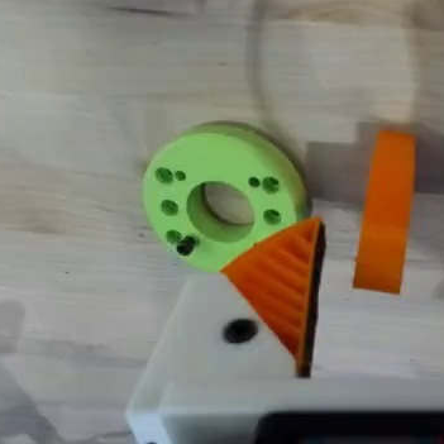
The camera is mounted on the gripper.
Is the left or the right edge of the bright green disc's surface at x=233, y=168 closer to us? Right
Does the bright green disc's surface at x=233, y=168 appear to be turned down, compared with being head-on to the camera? Yes
